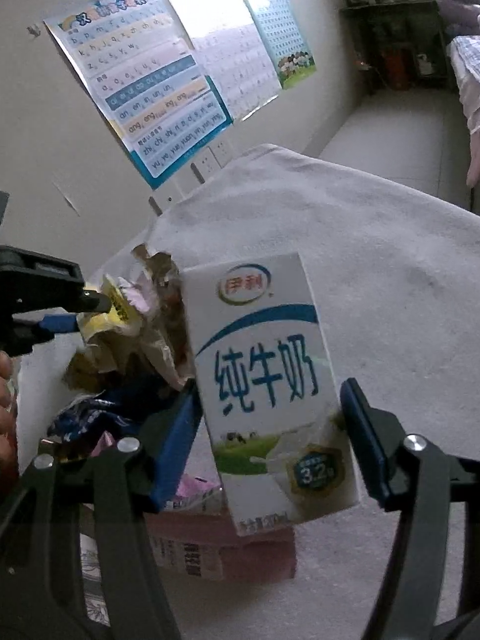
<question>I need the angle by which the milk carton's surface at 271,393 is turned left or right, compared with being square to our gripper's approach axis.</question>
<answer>5° right</answer>
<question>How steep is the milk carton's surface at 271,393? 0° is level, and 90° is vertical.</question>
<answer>34°</answer>
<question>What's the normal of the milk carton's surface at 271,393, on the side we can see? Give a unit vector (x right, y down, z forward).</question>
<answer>(-0.03, -0.21, -0.98)</answer>
